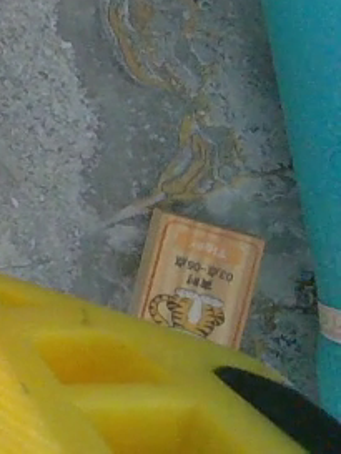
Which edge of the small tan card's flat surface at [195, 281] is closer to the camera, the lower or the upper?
The upper edge

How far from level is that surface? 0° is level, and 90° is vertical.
1 deg

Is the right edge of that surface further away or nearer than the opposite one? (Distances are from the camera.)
Further away

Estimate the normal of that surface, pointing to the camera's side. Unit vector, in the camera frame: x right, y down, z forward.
(0.21, 0.15, -0.97)

